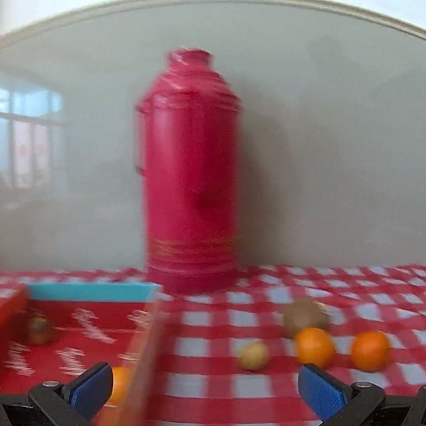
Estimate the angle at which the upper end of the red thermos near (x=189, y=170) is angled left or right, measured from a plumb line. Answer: 1° right
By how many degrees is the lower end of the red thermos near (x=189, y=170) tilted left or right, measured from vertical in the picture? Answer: 1° left
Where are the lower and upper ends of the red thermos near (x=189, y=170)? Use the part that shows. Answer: (x=189, y=294) and (x=191, y=48)
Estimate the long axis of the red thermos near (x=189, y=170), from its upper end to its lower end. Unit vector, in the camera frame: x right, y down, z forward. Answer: x=-0.02, y=0.98, z=0.17
